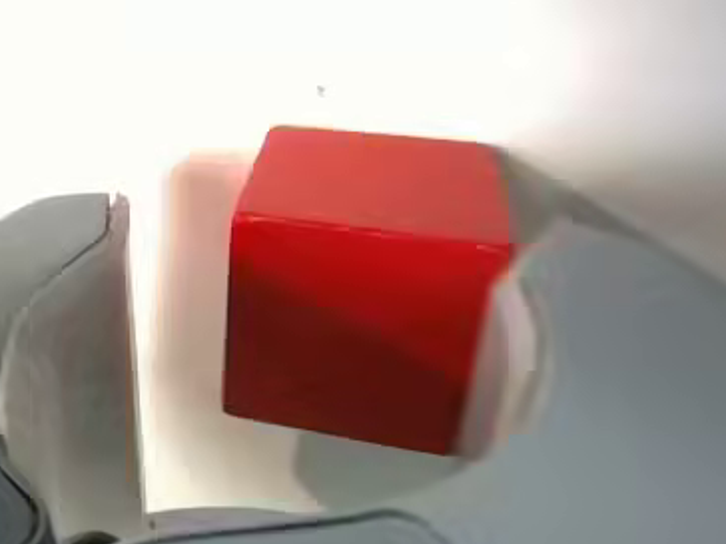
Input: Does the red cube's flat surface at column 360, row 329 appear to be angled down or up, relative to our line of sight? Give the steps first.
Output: Normal (right, down, forward): [-0.04, 0.42, -0.91]
Result: Down.
